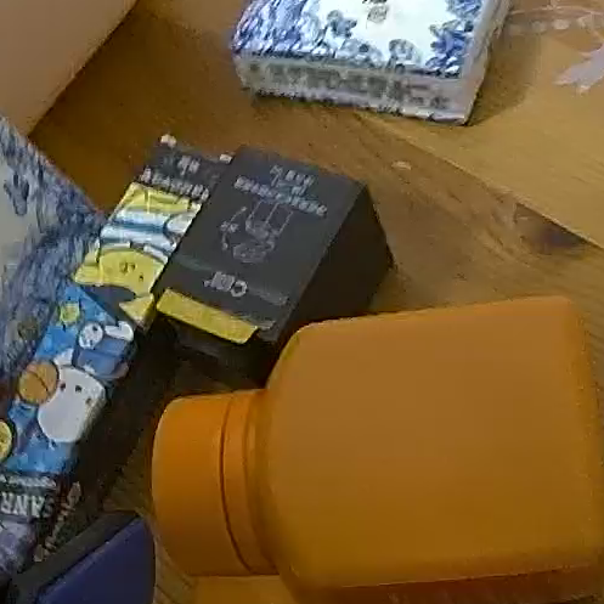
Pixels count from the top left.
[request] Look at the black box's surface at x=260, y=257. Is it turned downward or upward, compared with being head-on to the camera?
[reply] up
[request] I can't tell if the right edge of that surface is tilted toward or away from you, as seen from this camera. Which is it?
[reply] toward
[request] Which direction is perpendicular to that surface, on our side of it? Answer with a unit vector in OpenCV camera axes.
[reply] [-0.26, -0.45, -0.85]
